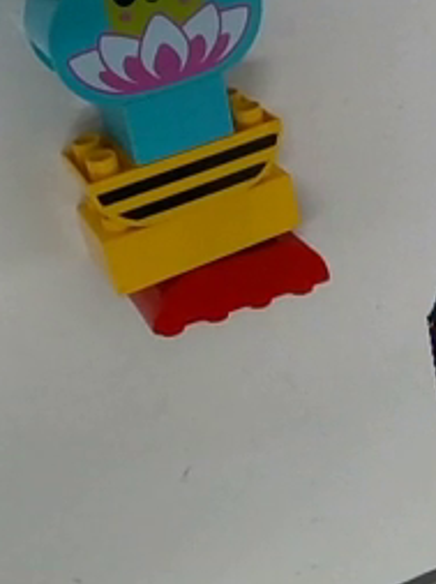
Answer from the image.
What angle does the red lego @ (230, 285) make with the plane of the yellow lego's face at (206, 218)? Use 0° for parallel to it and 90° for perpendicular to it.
1°
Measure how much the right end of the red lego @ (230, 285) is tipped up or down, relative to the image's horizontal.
up by 19°
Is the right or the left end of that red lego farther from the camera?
right
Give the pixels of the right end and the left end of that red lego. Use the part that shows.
(322, 253) and (138, 318)
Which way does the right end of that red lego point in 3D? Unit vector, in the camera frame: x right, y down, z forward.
x=0.90, y=-0.32, z=0.29
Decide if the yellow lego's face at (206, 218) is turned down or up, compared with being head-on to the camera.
down
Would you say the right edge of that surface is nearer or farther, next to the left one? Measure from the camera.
farther
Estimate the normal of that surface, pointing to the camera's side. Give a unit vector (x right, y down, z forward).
x=0.40, y=0.43, z=-0.81
